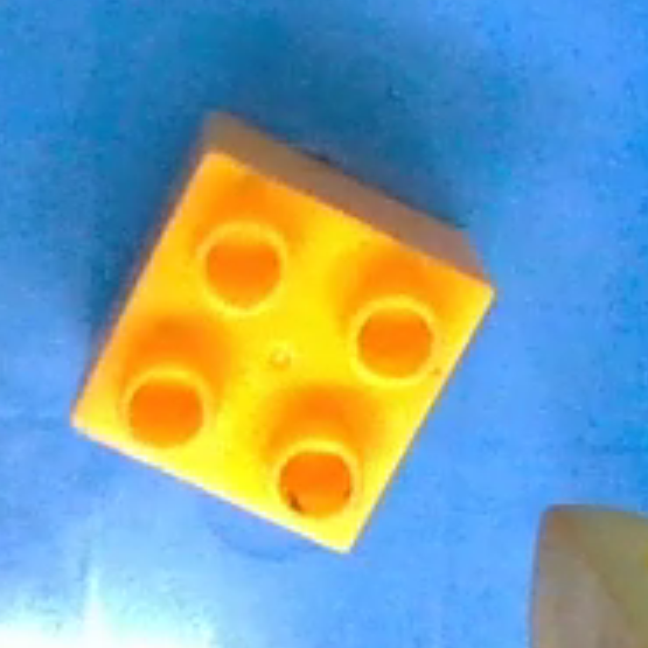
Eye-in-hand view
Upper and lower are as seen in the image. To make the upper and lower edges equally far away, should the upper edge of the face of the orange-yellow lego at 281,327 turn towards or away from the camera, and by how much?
turn it away from the camera by 19 degrees
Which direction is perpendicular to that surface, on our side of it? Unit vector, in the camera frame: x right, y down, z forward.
(0.05, 0.33, -0.94)
